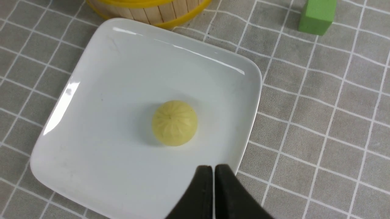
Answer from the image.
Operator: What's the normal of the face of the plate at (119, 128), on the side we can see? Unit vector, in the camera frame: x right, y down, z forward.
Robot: x=-0.07, y=-0.26, z=-0.96
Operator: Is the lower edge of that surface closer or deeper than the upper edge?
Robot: Closer.
